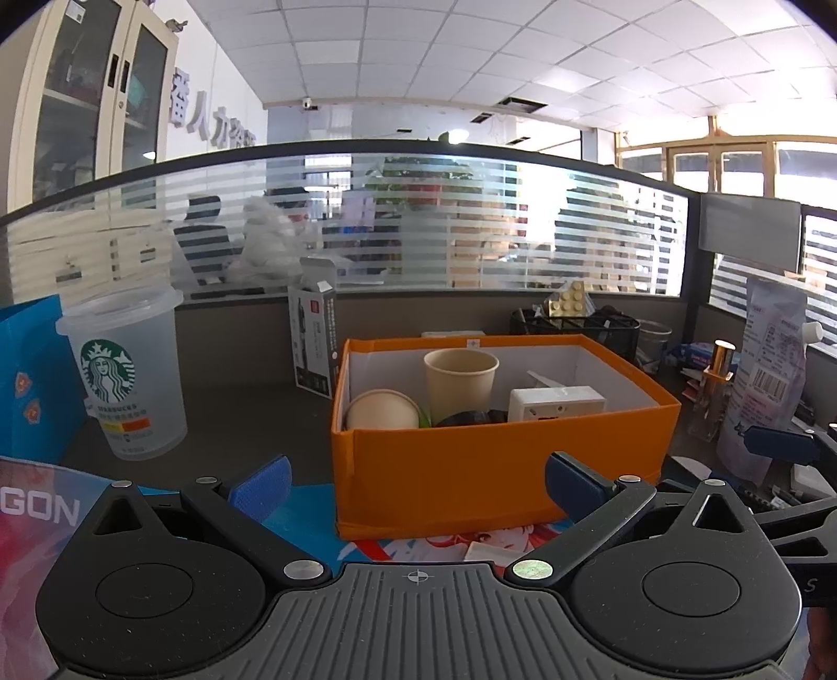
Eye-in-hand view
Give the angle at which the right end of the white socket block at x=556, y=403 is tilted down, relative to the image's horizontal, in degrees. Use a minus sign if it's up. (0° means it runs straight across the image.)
-5
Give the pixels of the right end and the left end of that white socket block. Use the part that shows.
x=606, y=399 and x=507, y=407
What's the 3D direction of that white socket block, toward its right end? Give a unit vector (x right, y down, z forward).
(1.00, -0.04, 0.02)
